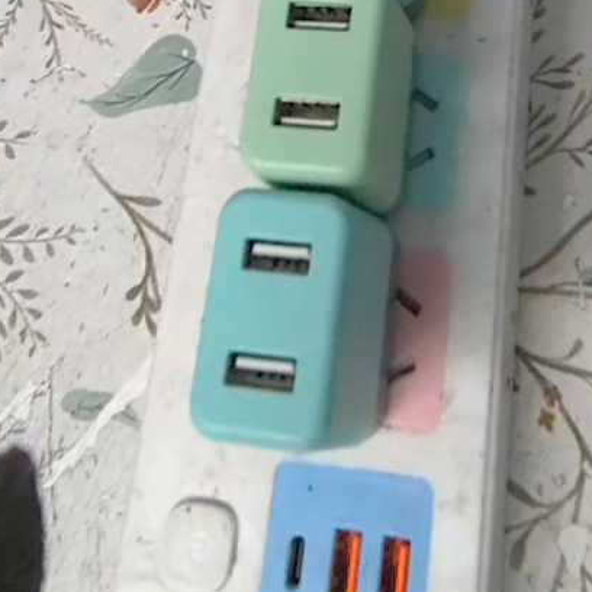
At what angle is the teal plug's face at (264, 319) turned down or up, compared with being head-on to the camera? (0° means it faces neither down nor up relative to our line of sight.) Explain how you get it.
Normal (right, down, forward): x=-0.30, y=-0.04, z=-0.95
Result: Up by 1°.
